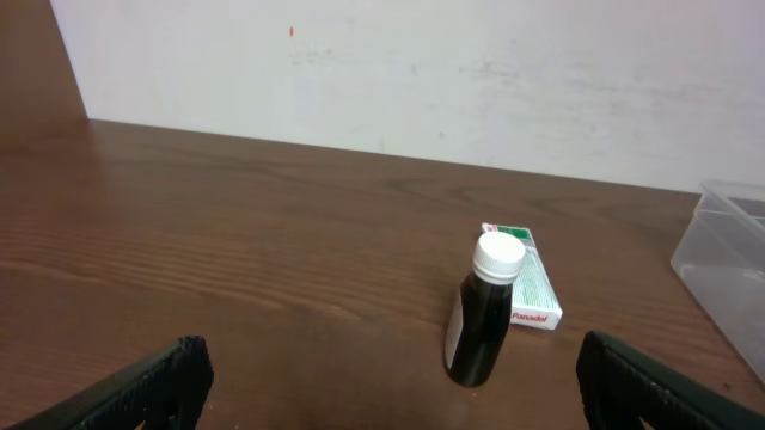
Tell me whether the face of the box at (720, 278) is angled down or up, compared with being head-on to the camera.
Up
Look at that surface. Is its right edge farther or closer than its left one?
Closer
